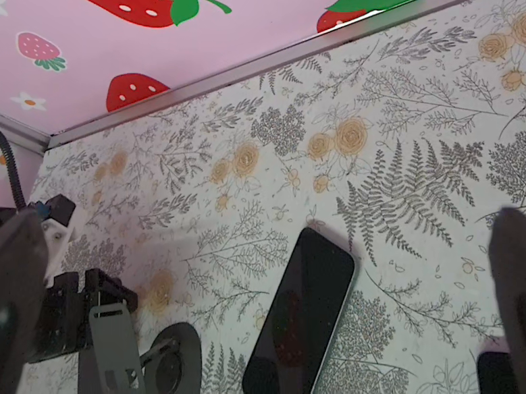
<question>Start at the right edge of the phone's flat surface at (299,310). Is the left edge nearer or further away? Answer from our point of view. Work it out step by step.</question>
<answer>Normal (right, down, forward): [-0.60, -0.22, -0.77]
Result: Further away.</answer>
